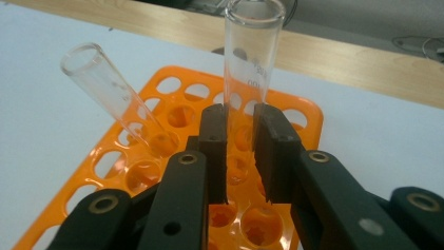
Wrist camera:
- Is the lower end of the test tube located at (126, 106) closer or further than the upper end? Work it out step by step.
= Ends: lower (172, 153); upper (70, 50)
Axis, upper to lower (right, down, forward): x=0.18, y=0.47, z=0.86
Result: further
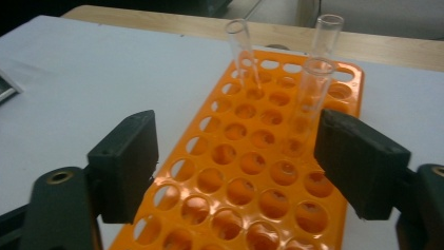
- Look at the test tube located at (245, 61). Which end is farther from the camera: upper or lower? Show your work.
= Ends: upper (234, 19); lower (255, 99)
Axis, lower to upper (right, down, forward): x=-0.26, y=-0.40, z=-0.88
Result: lower
